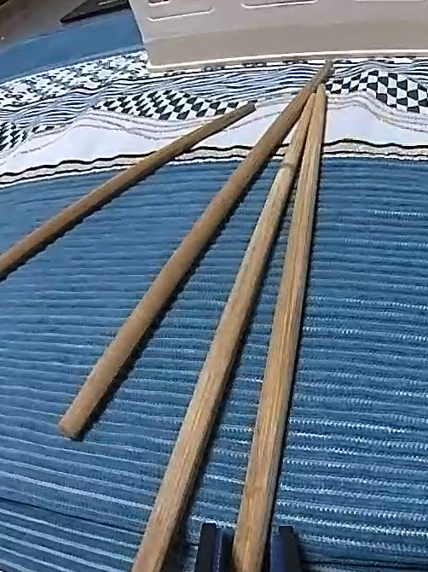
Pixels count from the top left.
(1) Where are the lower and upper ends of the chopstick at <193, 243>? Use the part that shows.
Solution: <66, 436> and <333, 63>
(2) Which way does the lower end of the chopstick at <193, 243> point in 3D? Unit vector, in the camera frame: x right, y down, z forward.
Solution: (-0.44, 0.71, -0.54)
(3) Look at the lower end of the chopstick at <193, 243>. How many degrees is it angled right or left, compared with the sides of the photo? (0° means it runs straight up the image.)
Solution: 36° left.
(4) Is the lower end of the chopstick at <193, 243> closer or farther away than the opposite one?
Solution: Closer.
